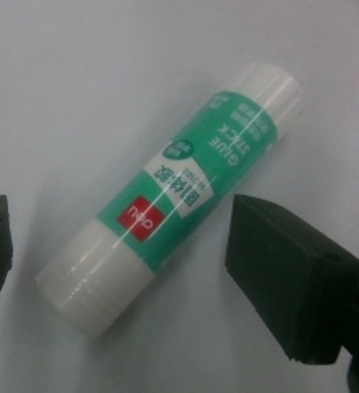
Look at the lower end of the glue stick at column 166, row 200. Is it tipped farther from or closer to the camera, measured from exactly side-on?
Closer to the camera
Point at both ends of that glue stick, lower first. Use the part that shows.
column 62, row 314 and column 284, row 71
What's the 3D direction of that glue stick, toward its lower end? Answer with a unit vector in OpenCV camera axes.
x=-0.65, y=0.73, z=-0.22
